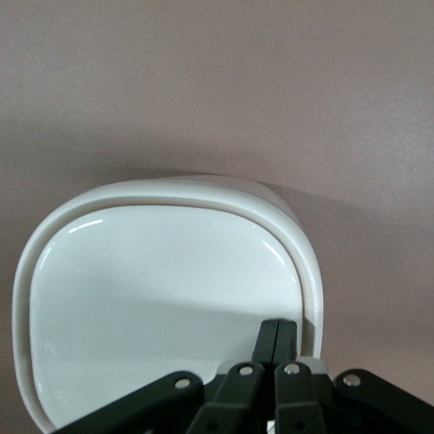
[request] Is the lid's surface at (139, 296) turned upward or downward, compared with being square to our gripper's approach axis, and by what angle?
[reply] 5 deg down.
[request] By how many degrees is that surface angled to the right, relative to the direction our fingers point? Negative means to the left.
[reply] 2
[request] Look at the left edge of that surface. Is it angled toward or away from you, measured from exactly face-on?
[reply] Away.
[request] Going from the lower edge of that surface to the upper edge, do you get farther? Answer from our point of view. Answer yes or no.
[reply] No.
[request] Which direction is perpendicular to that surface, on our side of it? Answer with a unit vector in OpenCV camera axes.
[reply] x=-0.20, y=0.24, z=-0.95
